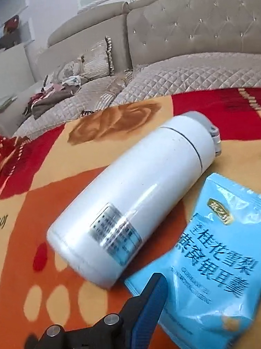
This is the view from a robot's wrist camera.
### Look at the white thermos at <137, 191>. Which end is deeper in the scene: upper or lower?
upper

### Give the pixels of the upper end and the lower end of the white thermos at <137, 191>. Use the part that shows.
<211, 121> and <73, 269>

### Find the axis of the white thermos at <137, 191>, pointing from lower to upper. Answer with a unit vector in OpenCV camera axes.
(0.67, -0.64, 0.37)

